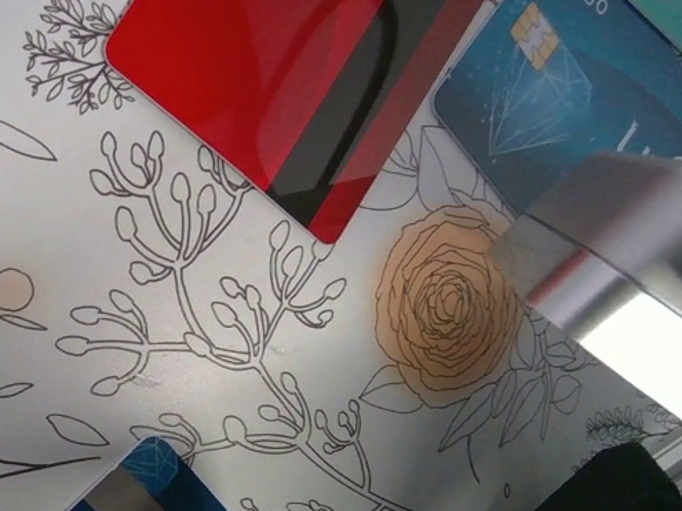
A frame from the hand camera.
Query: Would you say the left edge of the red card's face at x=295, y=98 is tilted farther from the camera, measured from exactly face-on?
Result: no
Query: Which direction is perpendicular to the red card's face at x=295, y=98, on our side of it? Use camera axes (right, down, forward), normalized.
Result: (0.62, 0.03, -0.78)
